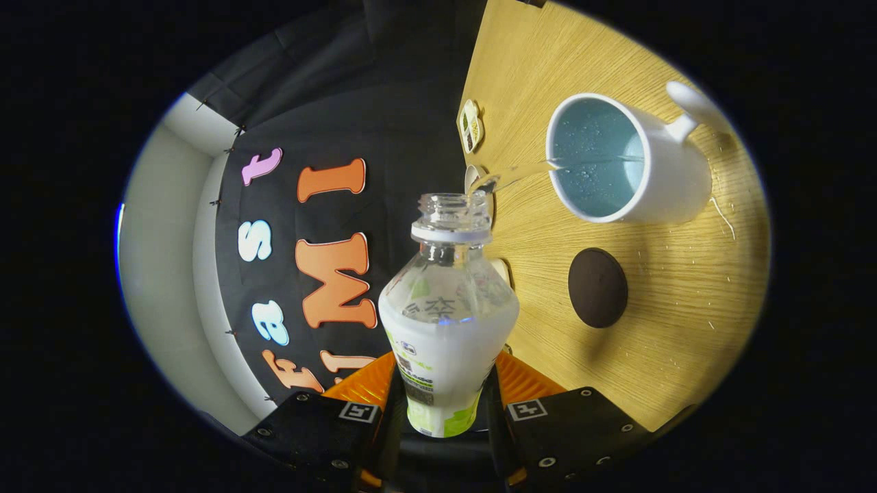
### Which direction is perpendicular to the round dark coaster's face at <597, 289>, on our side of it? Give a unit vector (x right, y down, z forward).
x=-0.99, y=0.05, z=-0.10

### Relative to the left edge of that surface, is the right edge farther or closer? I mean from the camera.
closer

